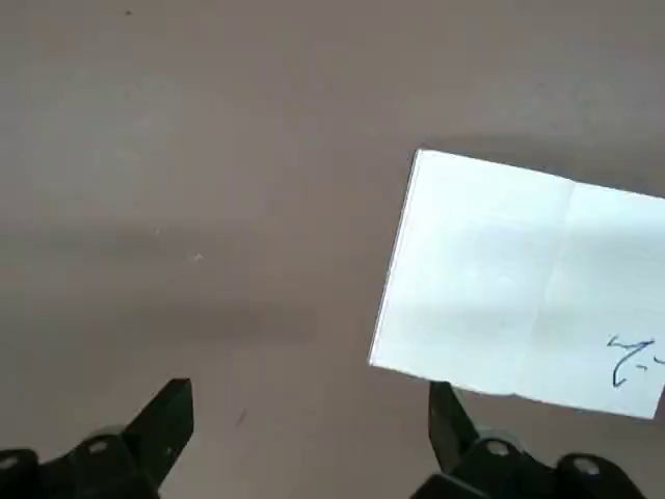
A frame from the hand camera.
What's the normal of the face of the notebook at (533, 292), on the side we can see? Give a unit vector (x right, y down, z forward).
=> (-0.04, 0.17, -0.98)
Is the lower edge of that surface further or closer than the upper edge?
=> further
